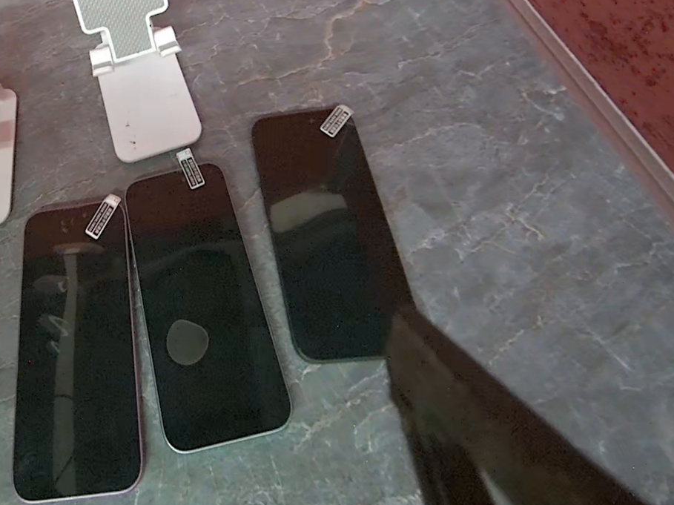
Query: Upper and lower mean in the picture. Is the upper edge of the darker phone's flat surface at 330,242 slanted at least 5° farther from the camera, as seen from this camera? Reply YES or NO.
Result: YES
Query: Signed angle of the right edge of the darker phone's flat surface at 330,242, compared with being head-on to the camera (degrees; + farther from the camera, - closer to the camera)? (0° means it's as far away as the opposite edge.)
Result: 8
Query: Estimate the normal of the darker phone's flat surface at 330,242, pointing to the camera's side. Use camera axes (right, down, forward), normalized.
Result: (0.14, -0.31, -0.94)
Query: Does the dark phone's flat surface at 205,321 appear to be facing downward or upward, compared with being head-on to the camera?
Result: Up
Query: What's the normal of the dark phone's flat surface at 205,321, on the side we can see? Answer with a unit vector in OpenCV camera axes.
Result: (0.18, -0.32, -0.93)
